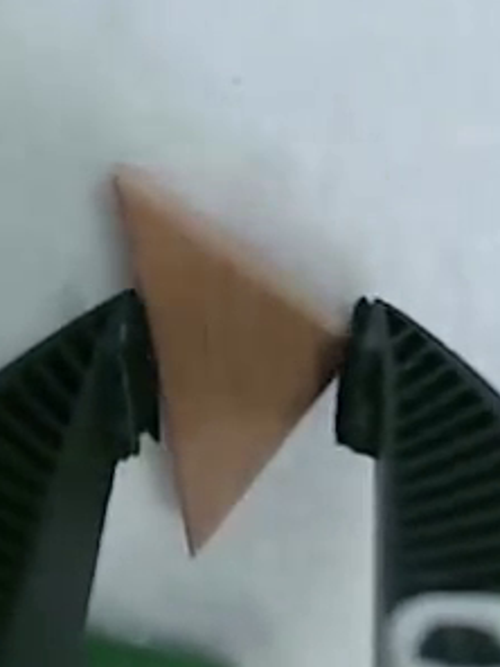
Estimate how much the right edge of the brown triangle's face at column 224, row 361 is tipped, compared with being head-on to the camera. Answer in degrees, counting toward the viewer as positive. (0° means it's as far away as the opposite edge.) 2
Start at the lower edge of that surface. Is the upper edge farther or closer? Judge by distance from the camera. Closer
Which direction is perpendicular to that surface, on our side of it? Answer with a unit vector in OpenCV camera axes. [0.00, 0.33, -0.94]
